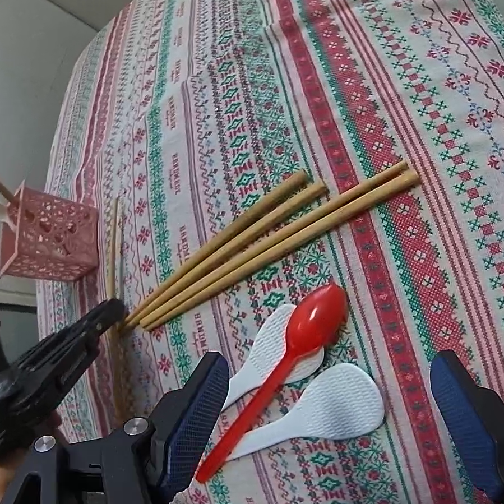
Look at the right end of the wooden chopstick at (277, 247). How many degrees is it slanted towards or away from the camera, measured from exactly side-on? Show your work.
Ends: right (416, 172); left (143, 327)
Axis, left to right (right, down, forward): (0.77, -0.45, -0.45)
Result: Towards by 28 degrees.

